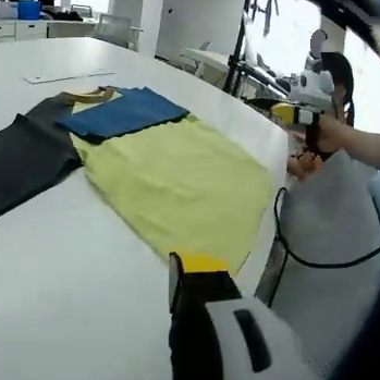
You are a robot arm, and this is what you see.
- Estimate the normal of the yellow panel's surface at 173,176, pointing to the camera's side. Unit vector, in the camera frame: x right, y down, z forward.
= (0.45, -0.68, -0.58)
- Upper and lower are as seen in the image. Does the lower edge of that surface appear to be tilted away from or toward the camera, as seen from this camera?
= Toward.
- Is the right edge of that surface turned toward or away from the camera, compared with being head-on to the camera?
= Away.
